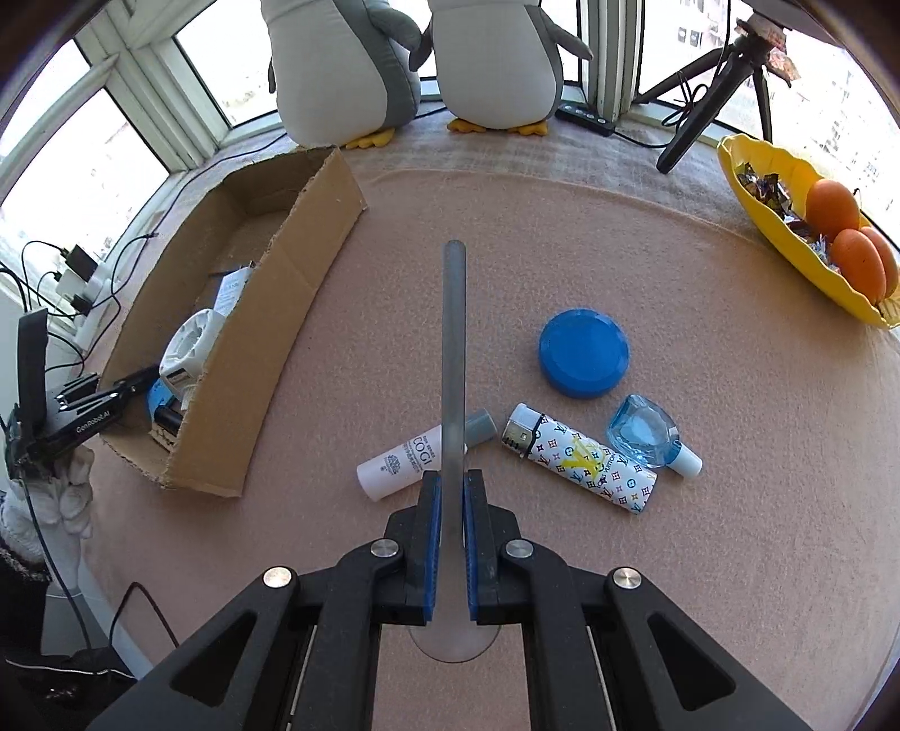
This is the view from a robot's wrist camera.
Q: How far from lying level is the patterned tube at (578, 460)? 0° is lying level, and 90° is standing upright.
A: 1 deg
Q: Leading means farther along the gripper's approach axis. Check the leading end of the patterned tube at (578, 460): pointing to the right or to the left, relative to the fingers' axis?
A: To the left
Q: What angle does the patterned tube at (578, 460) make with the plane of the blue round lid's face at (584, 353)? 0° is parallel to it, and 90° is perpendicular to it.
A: 0 deg
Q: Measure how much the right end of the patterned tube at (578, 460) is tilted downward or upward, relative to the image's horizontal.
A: Downward by 28 deg
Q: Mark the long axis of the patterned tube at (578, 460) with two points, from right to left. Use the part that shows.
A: (649, 498) and (507, 422)
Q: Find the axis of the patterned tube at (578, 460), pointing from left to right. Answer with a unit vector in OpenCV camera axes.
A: [0.83, 0.42, -0.37]
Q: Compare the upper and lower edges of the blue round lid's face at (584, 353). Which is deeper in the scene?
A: The upper edge
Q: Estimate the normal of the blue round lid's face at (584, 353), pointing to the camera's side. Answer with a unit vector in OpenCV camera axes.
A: [-0.21, -0.38, -0.90]
